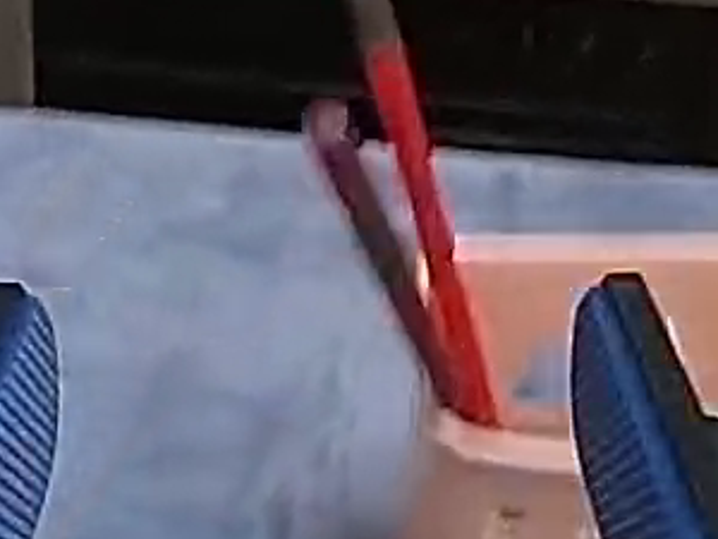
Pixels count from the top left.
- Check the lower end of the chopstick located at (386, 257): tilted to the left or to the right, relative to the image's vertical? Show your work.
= Ends: lower (457, 412); upper (315, 102)
Result: To the right.
